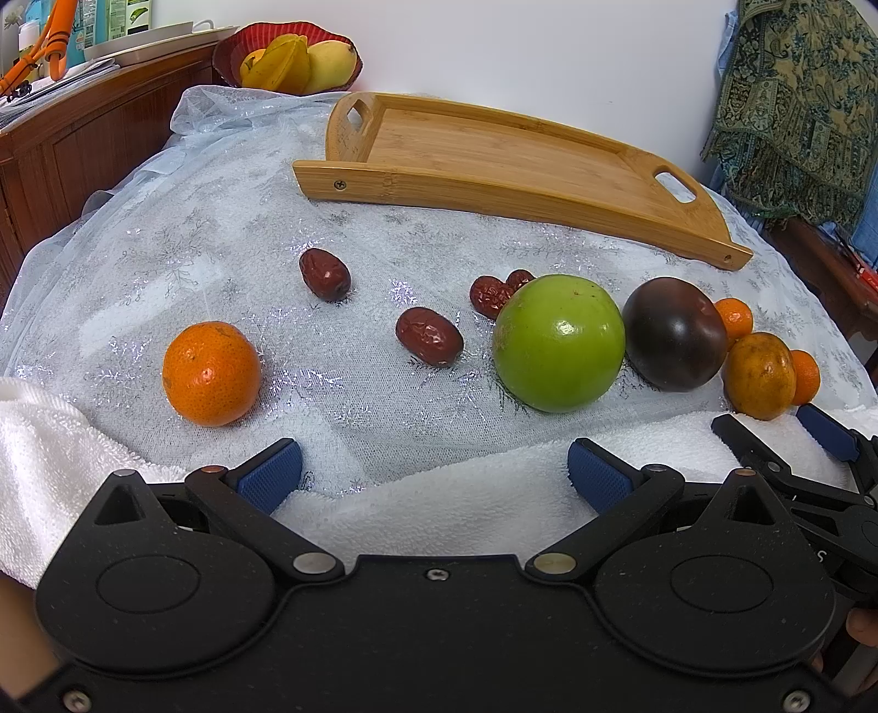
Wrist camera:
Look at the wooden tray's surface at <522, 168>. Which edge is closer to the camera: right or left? Left
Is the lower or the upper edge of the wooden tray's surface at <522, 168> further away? Upper
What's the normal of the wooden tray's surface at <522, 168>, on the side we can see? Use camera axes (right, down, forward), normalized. x=0.16, y=-0.69, z=-0.71
